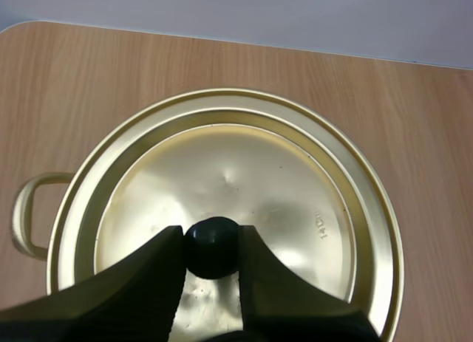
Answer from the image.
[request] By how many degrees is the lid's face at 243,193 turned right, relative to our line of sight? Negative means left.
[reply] -1
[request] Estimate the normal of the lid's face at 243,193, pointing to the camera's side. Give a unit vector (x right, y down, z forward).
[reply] (-0.05, -0.15, -0.99)
